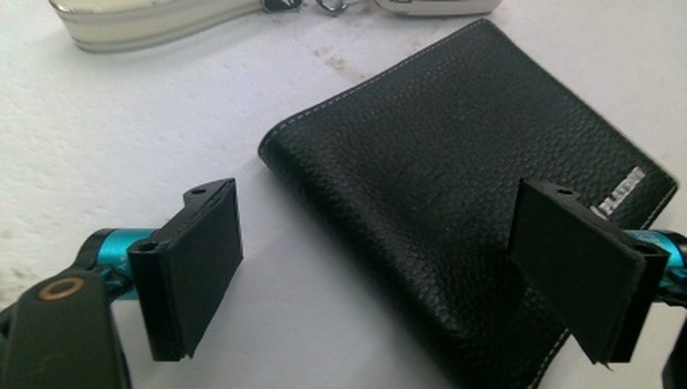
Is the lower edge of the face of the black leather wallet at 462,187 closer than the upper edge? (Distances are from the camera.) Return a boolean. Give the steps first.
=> Normal (right, down, forward): x=0.18, y=-0.43, z=-0.89
Result: True
